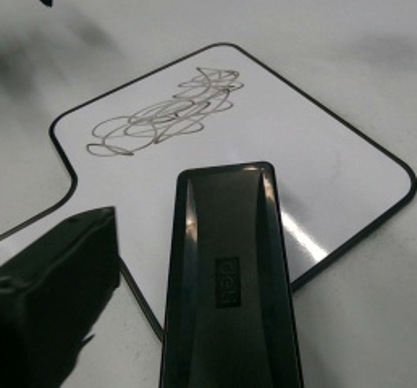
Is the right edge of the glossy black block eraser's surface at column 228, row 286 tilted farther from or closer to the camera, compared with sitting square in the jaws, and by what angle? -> Closer by 7 degrees.
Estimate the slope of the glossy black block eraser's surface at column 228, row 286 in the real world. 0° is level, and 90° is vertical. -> 1 degree.
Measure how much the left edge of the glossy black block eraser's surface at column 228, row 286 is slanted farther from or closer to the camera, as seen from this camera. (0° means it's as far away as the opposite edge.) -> Farther by 9 degrees.
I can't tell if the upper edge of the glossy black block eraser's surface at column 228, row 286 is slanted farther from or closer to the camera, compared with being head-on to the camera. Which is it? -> Farther.
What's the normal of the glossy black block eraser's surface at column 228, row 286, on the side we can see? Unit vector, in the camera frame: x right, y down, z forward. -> [-0.19, -0.60, -0.78]
